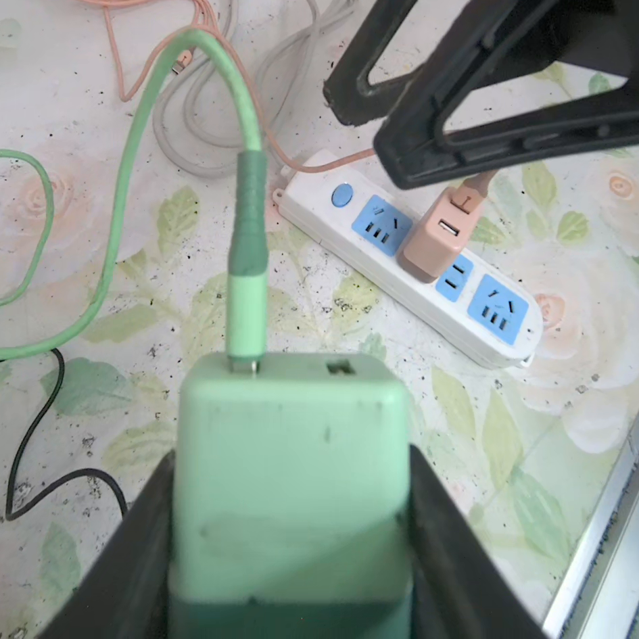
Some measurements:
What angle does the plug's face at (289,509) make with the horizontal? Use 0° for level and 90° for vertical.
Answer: 24°
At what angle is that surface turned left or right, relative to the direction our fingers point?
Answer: 2° right
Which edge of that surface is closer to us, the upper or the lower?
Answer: Upper
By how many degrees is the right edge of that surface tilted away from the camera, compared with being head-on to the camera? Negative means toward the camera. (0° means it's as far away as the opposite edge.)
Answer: 2
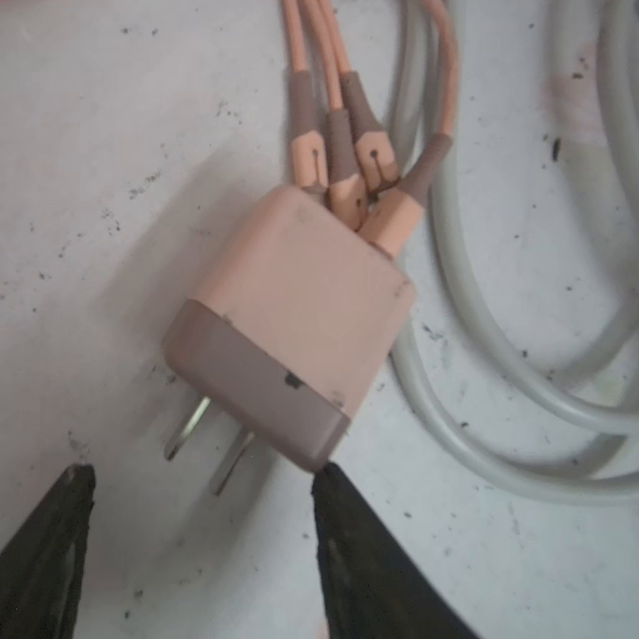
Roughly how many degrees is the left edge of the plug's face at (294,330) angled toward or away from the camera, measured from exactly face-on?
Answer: 20° toward
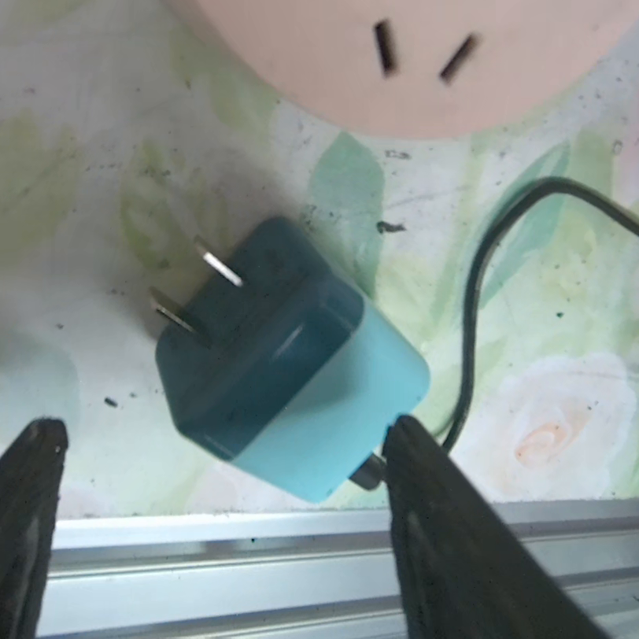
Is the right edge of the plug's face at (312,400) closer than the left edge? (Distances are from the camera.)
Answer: Nope
